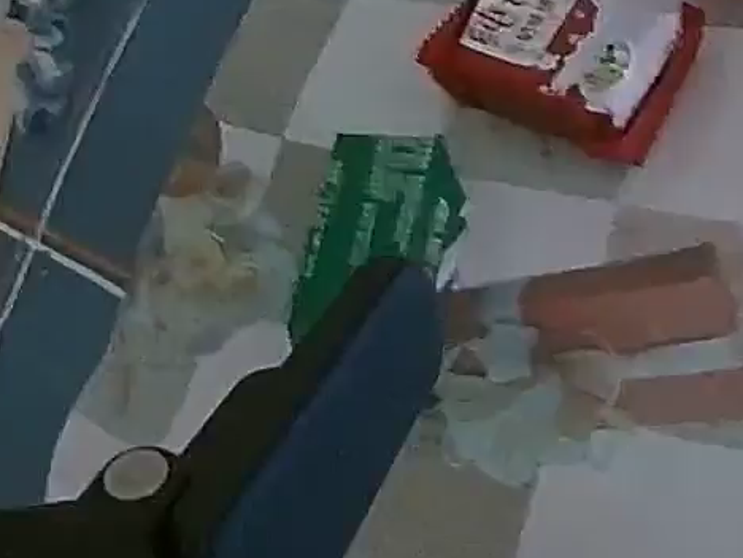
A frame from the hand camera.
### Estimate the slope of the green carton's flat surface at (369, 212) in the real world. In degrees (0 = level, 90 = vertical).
3°.

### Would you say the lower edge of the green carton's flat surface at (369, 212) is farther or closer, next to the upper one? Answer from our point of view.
Closer.

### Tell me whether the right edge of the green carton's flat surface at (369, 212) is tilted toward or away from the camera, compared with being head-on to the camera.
Toward.

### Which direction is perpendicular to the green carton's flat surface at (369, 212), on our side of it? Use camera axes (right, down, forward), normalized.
[-0.57, -0.32, -0.75]

